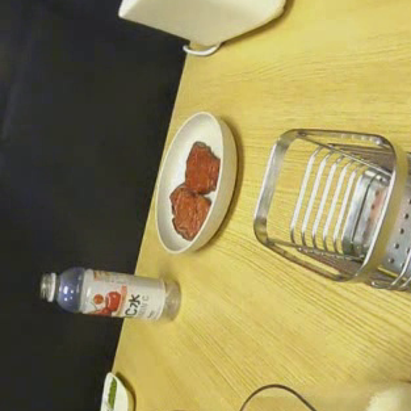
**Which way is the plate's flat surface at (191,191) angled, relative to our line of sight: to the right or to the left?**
Left

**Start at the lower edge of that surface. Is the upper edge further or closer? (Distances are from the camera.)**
Further

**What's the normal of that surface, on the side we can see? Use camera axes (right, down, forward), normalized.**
x=-0.87, y=-0.19, z=-0.46

